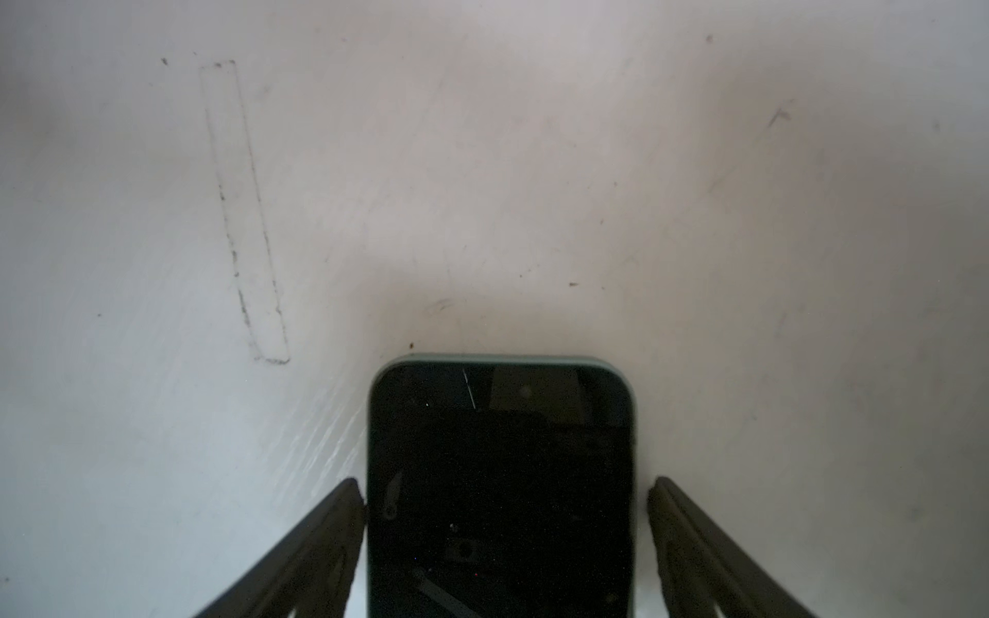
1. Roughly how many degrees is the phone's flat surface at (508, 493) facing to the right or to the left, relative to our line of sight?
2° to the left
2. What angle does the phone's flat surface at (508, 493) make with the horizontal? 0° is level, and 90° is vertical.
1°
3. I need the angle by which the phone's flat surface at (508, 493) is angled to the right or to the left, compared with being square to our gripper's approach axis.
3° to the left
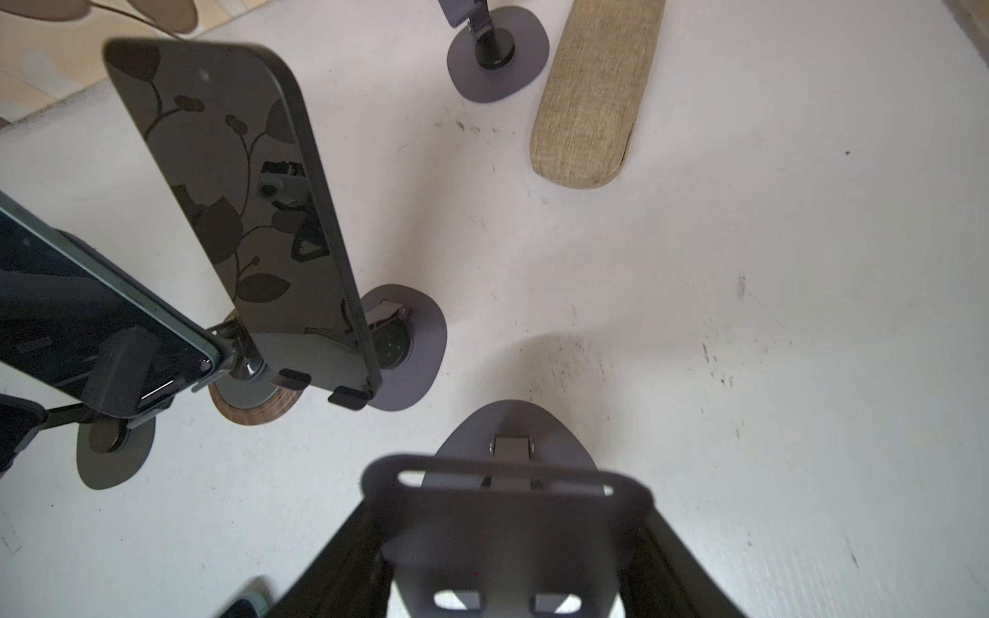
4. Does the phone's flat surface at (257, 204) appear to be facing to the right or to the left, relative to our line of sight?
to the left
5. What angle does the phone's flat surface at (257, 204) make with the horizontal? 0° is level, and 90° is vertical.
49°
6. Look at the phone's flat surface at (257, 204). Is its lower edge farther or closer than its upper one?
farther
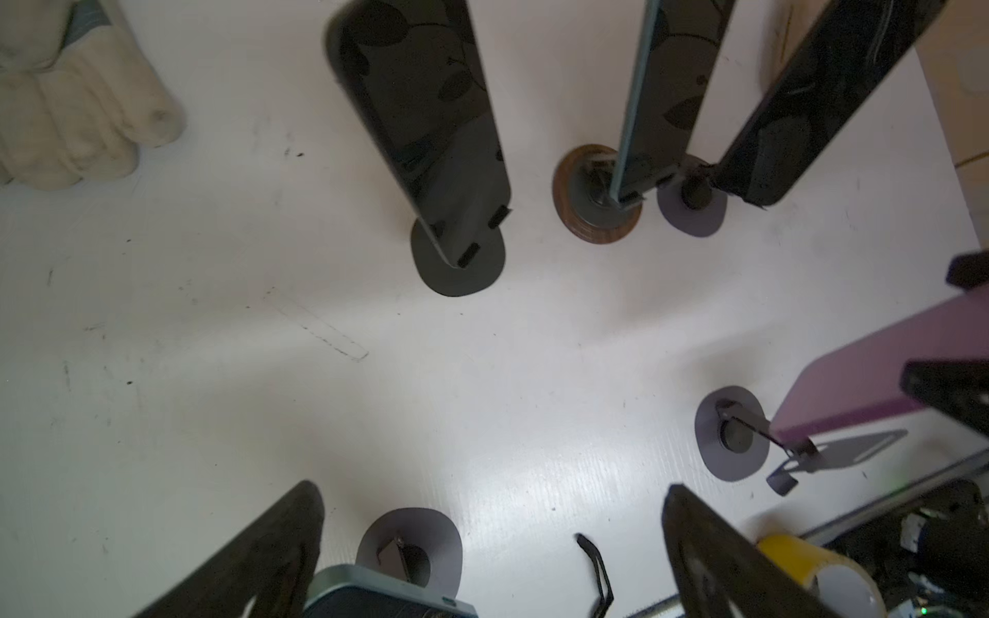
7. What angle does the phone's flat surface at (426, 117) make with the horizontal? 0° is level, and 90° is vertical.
60°
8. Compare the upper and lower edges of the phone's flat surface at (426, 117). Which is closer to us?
the upper edge
